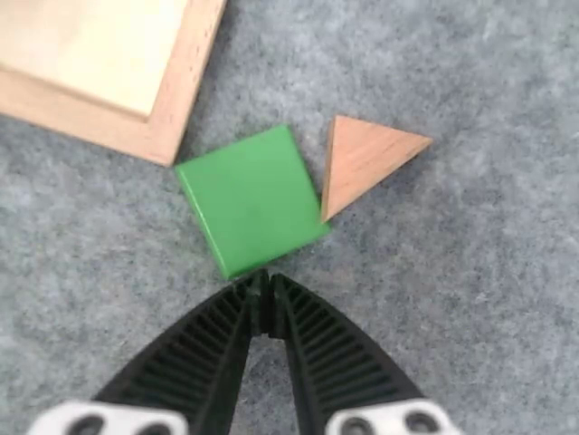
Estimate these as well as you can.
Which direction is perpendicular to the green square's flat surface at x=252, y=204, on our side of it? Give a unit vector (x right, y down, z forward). x=0.19, y=0.01, z=-0.98
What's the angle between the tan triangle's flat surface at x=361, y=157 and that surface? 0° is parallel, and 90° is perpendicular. 1 deg
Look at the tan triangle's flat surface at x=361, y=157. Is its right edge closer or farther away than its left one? farther away
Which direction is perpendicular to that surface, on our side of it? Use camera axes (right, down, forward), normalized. x=0.18, y=-0.01, z=-0.98
